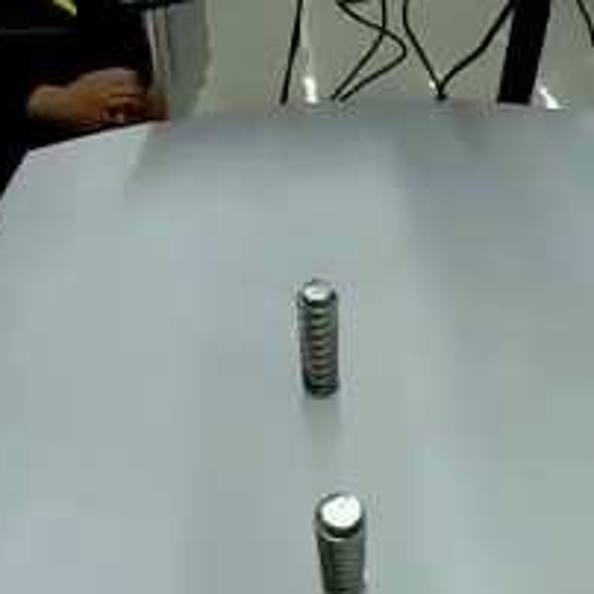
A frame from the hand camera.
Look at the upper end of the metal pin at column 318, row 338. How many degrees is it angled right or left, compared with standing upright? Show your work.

Ends: upper column 315, row 280; lower column 321, row 395
Axis, lower to upper (right, down, forward): x=-0.07, y=-0.73, z=-0.68
Up: x=-0.06, y=-0.73, z=-0.68
Result: 0°

